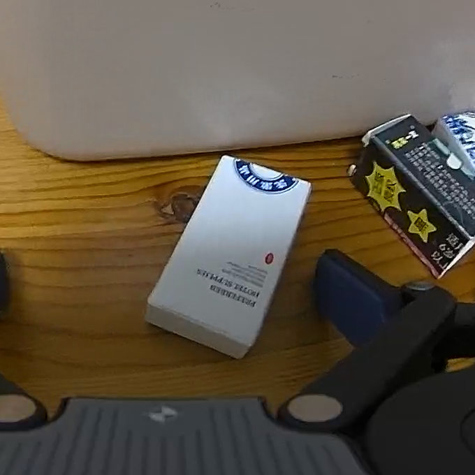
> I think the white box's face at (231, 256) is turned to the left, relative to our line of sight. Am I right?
no
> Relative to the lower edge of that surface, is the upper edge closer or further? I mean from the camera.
further
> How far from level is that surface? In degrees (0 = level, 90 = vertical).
3°
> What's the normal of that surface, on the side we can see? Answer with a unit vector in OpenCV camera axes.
x=0.16, y=-0.48, z=-0.86
